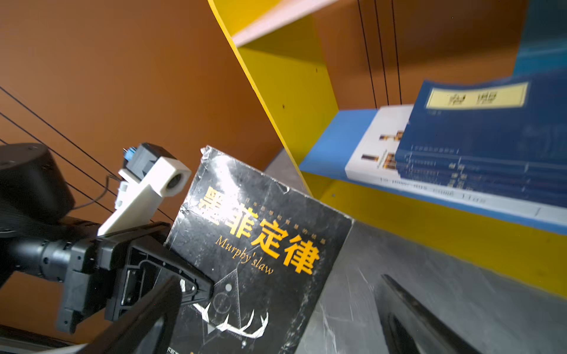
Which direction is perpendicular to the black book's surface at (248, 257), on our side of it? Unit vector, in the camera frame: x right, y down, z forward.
[-0.17, -0.02, -0.99]
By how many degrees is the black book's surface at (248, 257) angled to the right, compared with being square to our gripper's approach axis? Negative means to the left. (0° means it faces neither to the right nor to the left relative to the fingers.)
-14
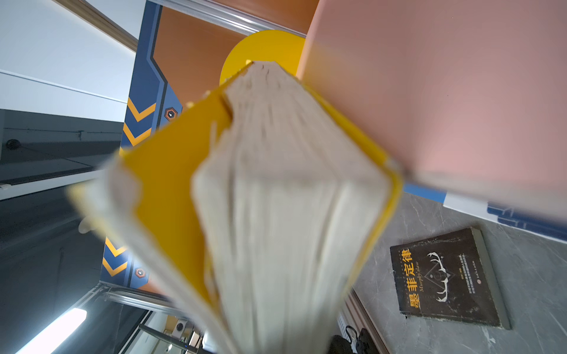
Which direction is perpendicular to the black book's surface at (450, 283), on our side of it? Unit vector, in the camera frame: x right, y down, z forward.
[-0.96, -0.25, -0.10]
